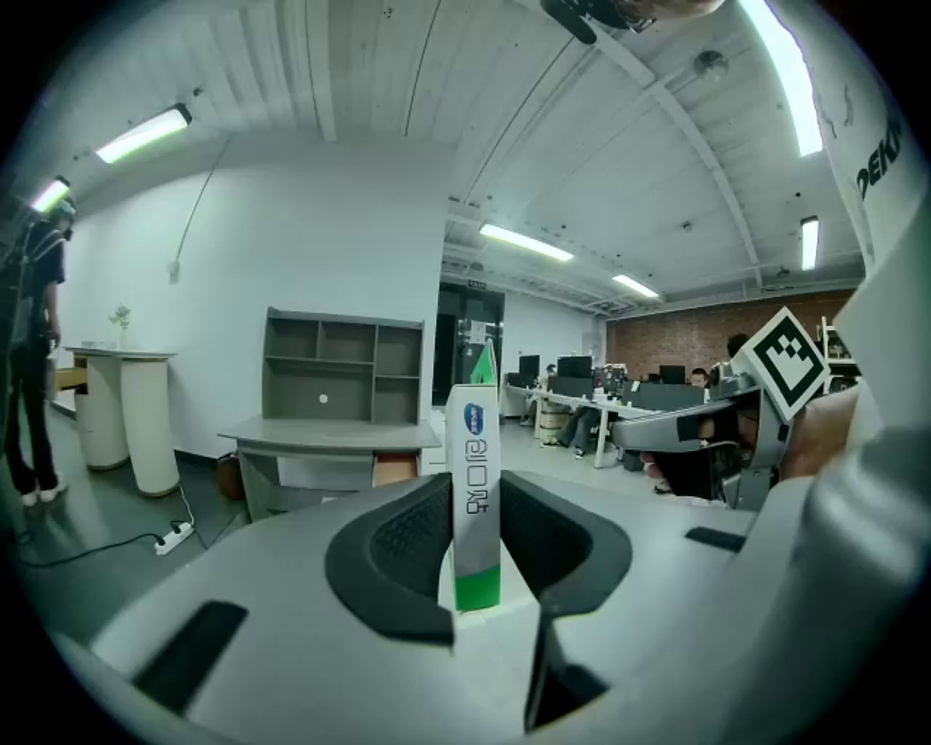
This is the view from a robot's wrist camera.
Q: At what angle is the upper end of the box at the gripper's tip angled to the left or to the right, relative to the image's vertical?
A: 1° left
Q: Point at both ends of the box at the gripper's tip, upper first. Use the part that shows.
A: column 473, row 384 and column 477, row 611
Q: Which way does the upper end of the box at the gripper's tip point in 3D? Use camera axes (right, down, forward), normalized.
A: (-0.02, -0.97, 0.22)
